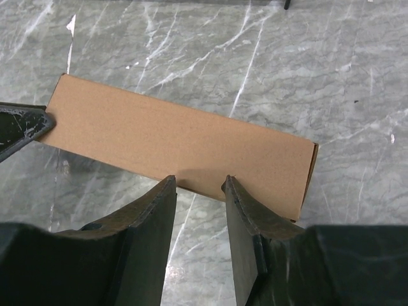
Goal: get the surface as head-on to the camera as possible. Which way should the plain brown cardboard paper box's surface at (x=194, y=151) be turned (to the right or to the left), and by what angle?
Turn it to the right by 7 deg.

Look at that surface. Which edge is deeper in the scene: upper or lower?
The upper edge.

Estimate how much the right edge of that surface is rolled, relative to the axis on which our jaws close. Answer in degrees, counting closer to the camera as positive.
3

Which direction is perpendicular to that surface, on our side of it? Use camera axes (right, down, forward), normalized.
[-0.09, -0.24, -0.97]

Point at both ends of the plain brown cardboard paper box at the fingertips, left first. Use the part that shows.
(x=46, y=109) and (x=310, y=176)

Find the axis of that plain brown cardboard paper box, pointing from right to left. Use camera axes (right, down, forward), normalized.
[-0.96, -0.24, 0.15]

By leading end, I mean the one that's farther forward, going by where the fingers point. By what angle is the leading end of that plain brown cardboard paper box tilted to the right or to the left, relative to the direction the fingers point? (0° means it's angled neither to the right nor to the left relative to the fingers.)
To the left by 75 deg.

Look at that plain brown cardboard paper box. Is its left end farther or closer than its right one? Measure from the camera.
Farther.

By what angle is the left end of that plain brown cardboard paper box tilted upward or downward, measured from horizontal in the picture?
Upward by 14 deg.

